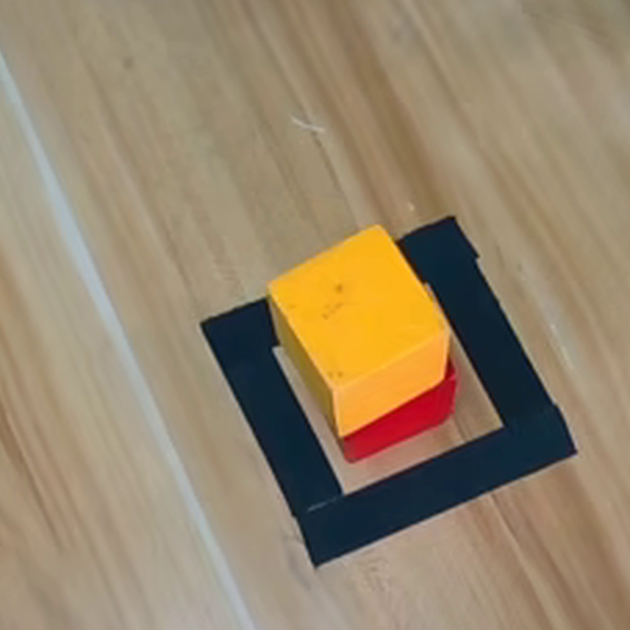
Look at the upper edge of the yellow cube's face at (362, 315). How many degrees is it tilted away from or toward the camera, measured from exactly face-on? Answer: 26 degrees away.
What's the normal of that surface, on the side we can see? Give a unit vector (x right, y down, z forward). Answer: x=-0.06, y=-0.45, z=-0.89
